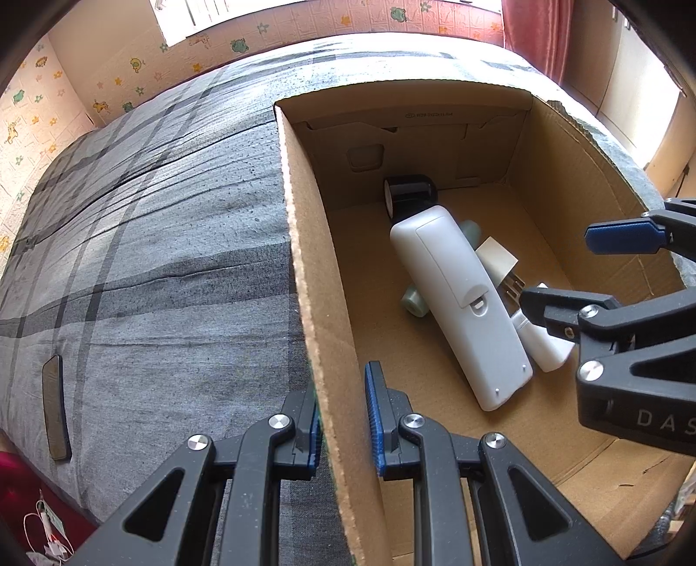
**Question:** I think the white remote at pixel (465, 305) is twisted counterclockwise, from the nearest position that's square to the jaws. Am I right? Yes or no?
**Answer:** yes

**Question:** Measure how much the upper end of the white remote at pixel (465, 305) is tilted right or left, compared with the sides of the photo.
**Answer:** left by 28°

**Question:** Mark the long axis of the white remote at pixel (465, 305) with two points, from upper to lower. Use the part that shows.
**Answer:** (410, 214) and (509, 402)

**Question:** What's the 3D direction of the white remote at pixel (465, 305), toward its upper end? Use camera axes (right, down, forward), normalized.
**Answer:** [-0.49, -0.86, 0.15]

